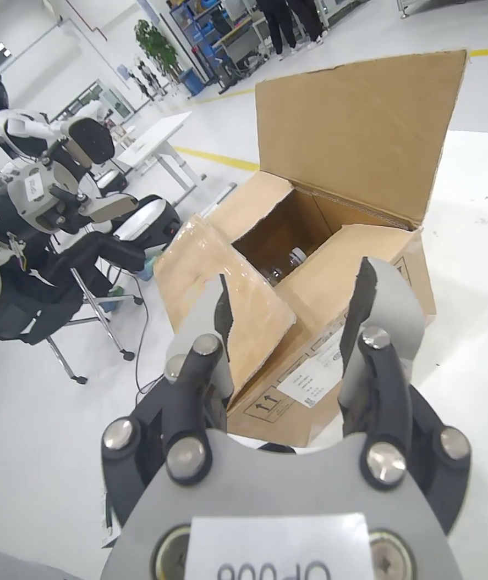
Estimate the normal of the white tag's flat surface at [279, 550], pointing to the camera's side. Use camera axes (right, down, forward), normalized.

x=-0.11, y=-0.79, z=-0.60

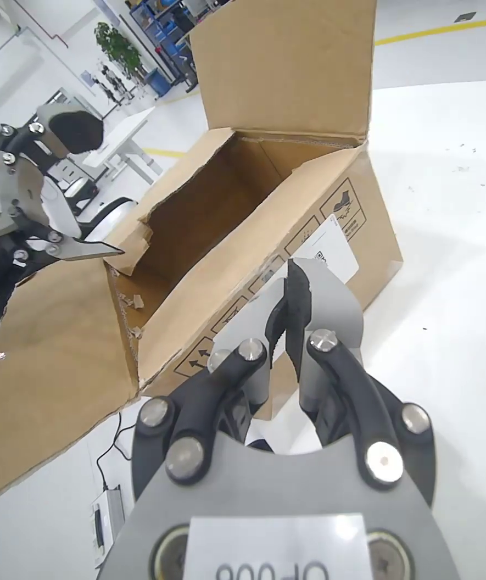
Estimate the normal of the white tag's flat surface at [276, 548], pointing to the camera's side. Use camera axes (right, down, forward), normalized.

x=-0.06, y=-0.85, z=-0.52

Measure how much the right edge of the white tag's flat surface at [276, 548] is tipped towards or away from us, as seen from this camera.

0°

